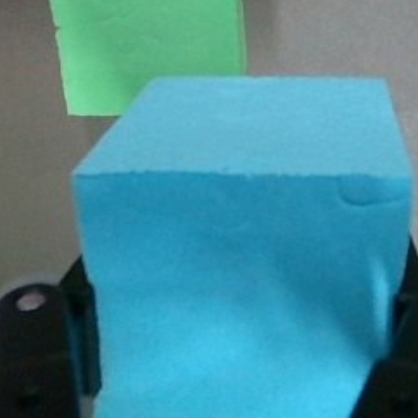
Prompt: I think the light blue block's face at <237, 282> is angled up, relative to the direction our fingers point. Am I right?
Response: no

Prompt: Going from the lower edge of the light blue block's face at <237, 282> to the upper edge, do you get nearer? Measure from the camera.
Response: yes

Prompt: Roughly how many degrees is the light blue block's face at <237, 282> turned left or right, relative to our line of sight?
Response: 7° left

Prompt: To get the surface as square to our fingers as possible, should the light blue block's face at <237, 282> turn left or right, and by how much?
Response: turn it 1° right

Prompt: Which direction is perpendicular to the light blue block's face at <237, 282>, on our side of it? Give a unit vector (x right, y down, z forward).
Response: [-0.14, 0.49, -0.86]

